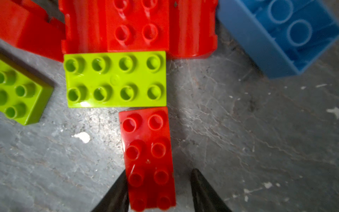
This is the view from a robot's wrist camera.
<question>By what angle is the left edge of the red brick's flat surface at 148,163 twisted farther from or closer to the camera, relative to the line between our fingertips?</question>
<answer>0 deg</answer>
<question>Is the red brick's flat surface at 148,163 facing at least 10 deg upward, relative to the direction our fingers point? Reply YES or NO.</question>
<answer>YES</answer>
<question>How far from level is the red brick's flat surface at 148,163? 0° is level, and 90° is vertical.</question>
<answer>3 deg</answer>
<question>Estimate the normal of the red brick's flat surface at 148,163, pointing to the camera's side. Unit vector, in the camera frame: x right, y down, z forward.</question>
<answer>(0.07, 0.04, -1.00)</answer>
